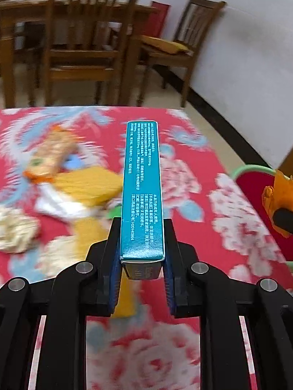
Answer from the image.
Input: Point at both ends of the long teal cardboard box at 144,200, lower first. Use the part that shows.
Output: 146,279 and 141,120
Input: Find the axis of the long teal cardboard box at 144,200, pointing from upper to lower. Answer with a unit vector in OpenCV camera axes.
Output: [0.03, 0.86, -0.51]
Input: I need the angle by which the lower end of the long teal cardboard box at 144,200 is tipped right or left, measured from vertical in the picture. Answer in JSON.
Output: {"direction": "right", "degrees": 2}
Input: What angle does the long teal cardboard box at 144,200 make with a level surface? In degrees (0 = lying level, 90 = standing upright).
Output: 9 degrees
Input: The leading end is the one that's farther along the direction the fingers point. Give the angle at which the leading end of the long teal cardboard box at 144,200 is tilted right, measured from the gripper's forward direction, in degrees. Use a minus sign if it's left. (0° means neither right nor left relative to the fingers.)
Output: -2
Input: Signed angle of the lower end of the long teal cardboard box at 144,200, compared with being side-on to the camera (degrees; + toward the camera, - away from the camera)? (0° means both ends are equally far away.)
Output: 34
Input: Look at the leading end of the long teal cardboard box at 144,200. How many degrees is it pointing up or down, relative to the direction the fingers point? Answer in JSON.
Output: {"direction": "up", "degrees": 36}
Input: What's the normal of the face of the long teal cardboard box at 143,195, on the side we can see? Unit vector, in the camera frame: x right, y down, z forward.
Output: [-0.04, -0.51, -0.86]
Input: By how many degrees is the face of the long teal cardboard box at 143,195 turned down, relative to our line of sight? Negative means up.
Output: -31
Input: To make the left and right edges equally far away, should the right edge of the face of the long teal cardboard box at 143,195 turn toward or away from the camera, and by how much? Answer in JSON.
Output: {"turn": "away", "degrees": 3}
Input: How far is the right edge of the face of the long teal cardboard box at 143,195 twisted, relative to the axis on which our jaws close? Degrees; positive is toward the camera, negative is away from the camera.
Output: 3
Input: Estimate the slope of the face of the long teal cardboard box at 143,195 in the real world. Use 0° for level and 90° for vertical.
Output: 18 degrees
